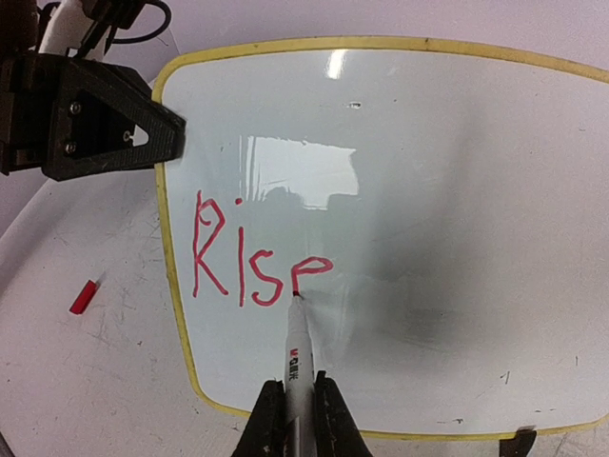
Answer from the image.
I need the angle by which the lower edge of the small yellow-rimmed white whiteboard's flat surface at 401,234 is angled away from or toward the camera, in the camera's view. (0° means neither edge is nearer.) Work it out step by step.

Normal (right, down, forward): x=-0.25, y=0.28, z=-0.93
Result: Away by 17 degrees.

